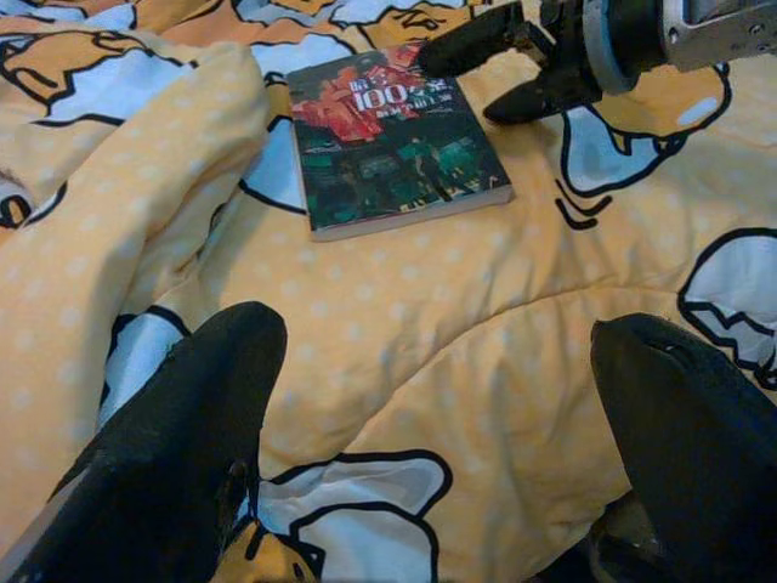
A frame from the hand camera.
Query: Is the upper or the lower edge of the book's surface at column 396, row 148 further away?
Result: upper
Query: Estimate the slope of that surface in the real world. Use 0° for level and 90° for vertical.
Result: 3°
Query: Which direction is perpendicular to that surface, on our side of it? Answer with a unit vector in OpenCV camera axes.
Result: (-0.10, -0.56, -0.82)
